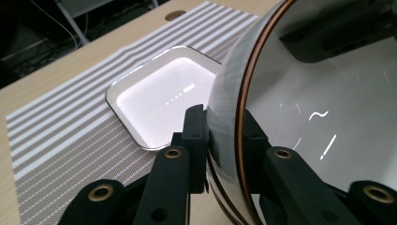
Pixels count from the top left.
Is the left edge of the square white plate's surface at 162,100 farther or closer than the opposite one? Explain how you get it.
Normal (right, down, forward): x=-0.18, y=-0.62, z=-0.76
Result: farther
